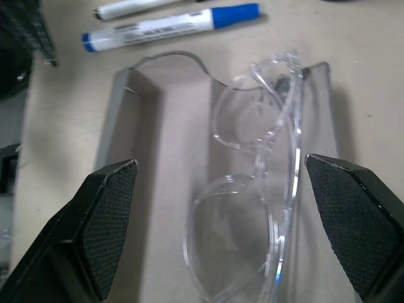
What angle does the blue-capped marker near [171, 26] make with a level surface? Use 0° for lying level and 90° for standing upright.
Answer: 3 degrees
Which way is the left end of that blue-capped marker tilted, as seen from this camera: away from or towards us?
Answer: away from us
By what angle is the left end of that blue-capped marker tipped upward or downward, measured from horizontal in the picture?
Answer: downward by 10 degrees
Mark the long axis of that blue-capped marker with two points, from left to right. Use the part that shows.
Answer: [83, 43] and [258, 11]
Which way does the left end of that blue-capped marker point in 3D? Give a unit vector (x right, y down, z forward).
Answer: [-0.98, 0.09, 0.16]
